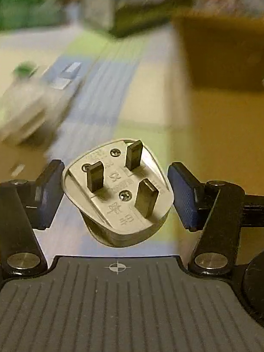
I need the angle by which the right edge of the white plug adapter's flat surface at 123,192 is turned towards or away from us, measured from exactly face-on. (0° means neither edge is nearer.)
0 degrees.
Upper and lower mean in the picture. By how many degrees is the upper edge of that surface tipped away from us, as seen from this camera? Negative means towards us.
32
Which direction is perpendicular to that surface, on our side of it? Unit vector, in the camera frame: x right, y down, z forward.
[0.01, -0.57, -0.82]
